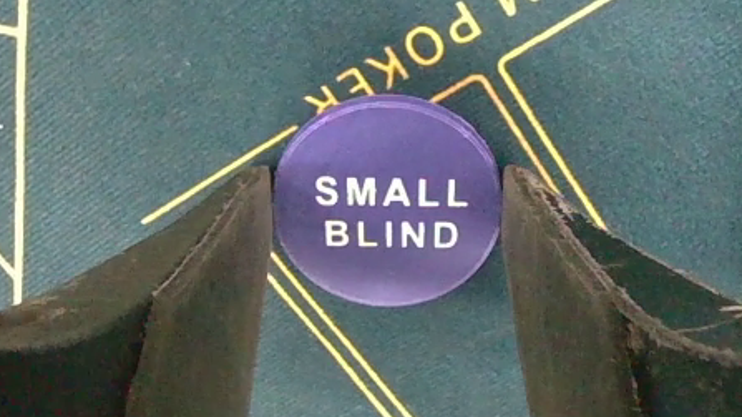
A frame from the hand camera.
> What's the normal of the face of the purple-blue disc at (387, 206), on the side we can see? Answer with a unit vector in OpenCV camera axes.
x=-0.05, y=0.43, z=-0.90
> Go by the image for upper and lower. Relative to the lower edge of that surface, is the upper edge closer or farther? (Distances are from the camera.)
Closer.
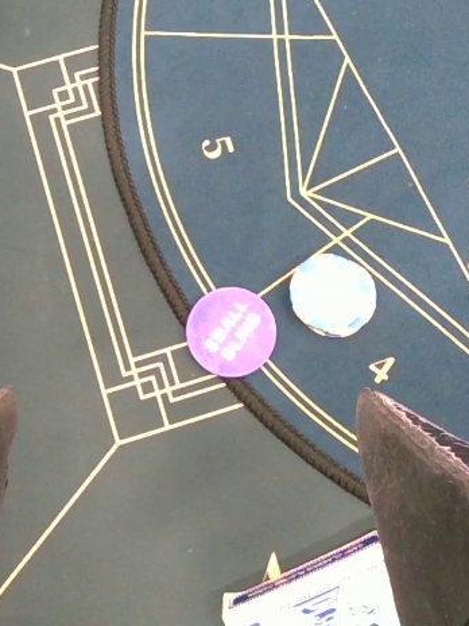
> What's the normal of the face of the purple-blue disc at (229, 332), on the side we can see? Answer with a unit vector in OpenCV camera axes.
x=0.06, y=-0.13, z=-0.99
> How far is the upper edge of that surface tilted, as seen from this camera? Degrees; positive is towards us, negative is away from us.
-5
